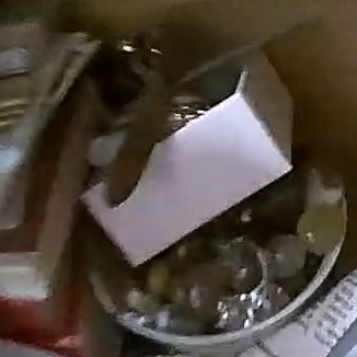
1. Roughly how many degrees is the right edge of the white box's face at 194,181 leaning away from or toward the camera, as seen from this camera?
3 degrees toward
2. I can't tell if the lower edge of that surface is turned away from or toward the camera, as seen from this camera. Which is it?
away
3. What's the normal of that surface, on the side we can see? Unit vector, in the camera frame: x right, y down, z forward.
x=-0.07, y=0.45, z=-0.89
